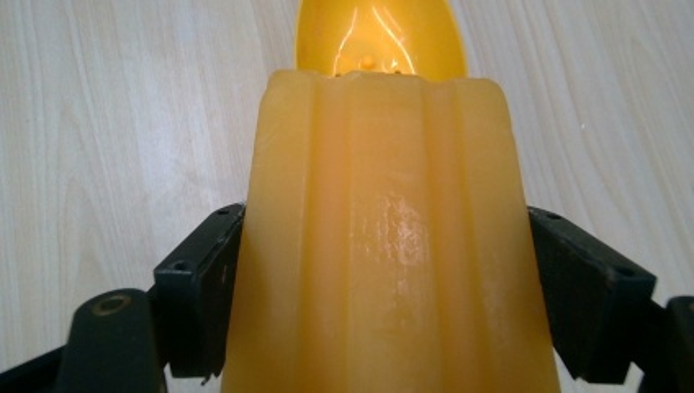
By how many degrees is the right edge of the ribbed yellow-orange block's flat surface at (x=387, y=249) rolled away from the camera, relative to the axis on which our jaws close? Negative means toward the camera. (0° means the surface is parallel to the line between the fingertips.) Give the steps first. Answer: Normal (right, down, forward): (0.01, -0.32, -0.95)
Line between the fingertips: (1.00, 0.01, 0.01)
Result: 0
